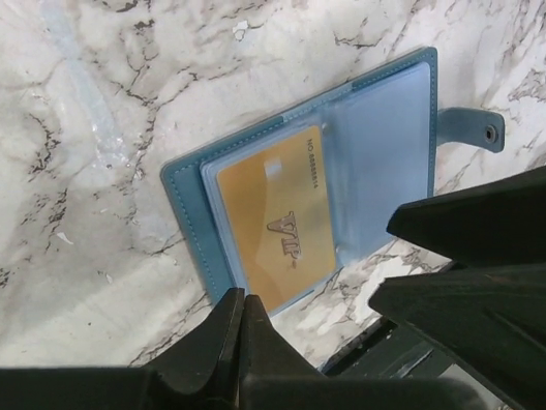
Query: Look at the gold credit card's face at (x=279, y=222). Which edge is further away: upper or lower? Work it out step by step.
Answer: Normal (right, down, forward): x=0.58, y=0.31, z=-0.75
Result: lower
